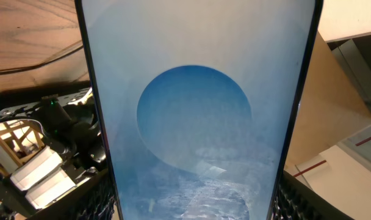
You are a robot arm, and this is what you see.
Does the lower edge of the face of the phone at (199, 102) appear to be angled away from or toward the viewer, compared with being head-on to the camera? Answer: Away.
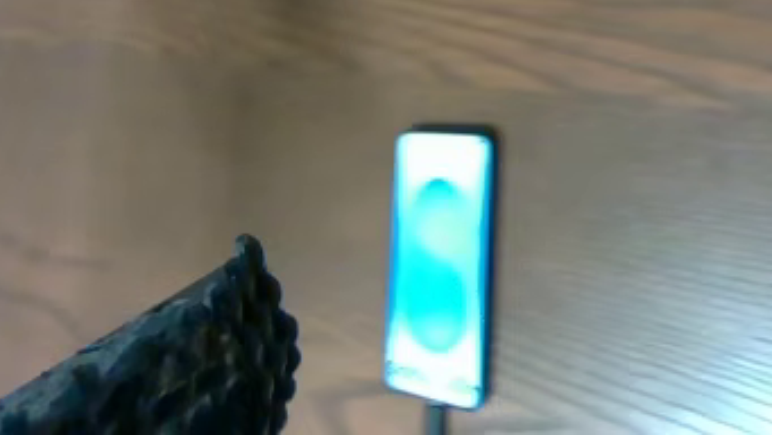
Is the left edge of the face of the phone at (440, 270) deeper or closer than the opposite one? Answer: Deeper.
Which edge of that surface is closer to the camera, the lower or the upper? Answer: Upper.
